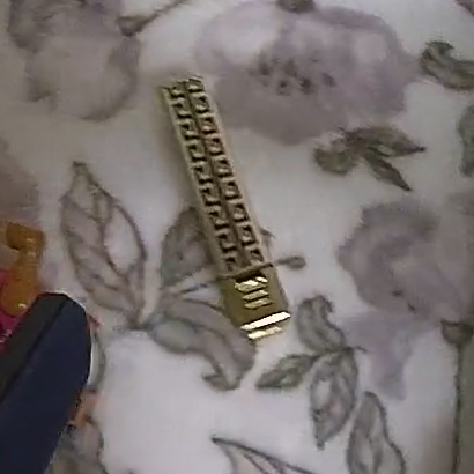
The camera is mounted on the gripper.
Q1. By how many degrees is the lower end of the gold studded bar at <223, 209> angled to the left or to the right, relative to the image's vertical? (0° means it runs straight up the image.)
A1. 18 deg to the right

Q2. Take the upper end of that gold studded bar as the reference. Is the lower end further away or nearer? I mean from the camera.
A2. nearer

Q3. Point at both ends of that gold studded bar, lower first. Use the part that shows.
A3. <268, 339> and <182, 78>

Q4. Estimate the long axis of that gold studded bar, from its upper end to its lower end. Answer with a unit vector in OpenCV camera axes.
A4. [0.30, 0.92, -0.23]

